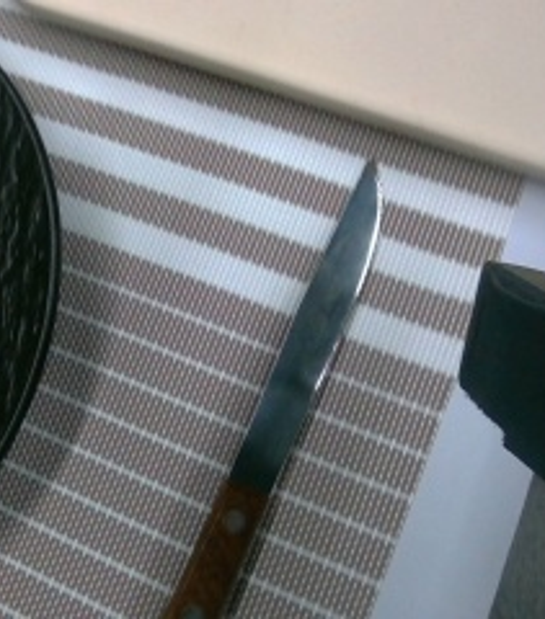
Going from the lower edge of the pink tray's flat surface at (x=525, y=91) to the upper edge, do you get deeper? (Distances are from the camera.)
Yes.
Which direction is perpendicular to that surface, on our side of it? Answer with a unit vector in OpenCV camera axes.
x=0.06, y=-0.16, z=-0.98
